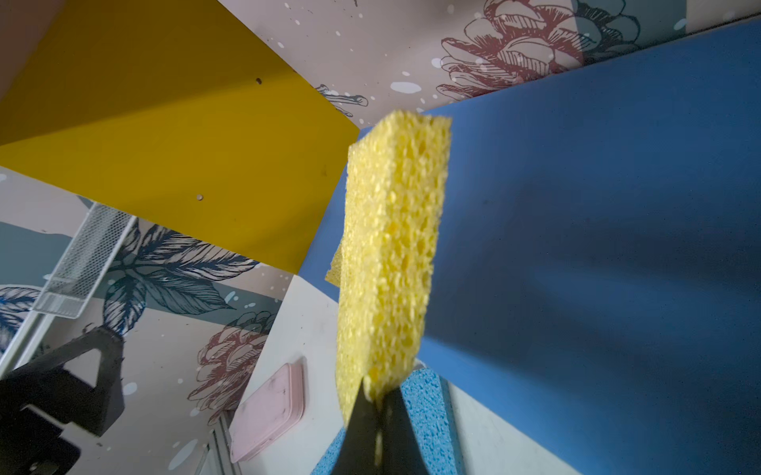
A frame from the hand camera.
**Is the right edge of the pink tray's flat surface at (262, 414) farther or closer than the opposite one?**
Closer.

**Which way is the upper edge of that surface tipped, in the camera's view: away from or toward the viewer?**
Away from the viewer.

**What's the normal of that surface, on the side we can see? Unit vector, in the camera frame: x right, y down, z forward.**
[-0.67, -0.38, -0.64]

